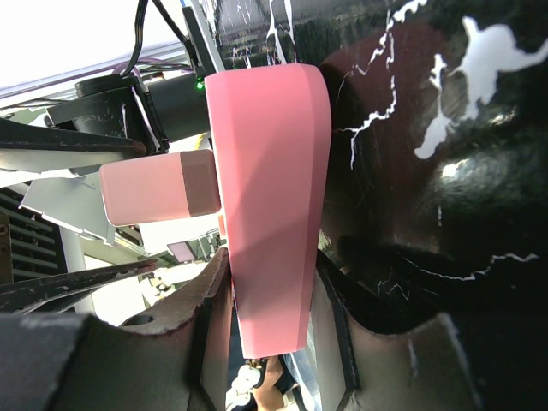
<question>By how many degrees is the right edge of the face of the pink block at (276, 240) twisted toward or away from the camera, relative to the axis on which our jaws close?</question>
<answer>9 degrees away from the camera.</answer>
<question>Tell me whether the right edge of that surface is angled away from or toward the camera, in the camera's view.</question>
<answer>Away from the camera.</answer>
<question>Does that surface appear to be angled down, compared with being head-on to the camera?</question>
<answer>Yes.</answer>
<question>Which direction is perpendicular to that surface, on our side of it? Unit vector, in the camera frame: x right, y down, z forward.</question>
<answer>x=0.15, y=0.64, z=-0.75</answer>
